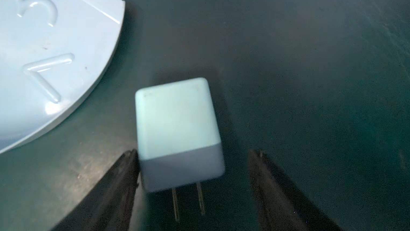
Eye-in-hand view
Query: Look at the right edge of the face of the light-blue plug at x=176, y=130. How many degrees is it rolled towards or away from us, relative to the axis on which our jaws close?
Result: away from us by 3 degrees
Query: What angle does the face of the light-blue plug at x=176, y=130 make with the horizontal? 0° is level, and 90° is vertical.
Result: 1 degree
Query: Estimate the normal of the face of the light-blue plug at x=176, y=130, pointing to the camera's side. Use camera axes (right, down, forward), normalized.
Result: (0.13, -0.06, -0.99)
